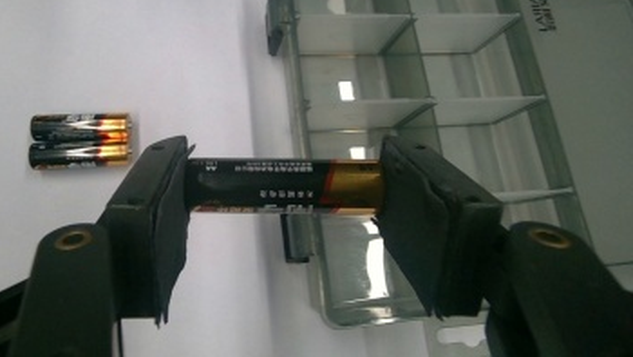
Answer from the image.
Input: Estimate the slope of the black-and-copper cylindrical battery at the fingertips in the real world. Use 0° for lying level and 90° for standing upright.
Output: 5°
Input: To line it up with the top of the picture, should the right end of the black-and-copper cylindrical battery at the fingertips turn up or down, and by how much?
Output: Turn it up by 1°
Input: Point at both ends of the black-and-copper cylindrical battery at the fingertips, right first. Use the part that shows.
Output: (384, 188) and (186, 185)
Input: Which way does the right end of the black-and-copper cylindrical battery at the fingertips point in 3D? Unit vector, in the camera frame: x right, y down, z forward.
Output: [0.99, 0.01, 0.16]
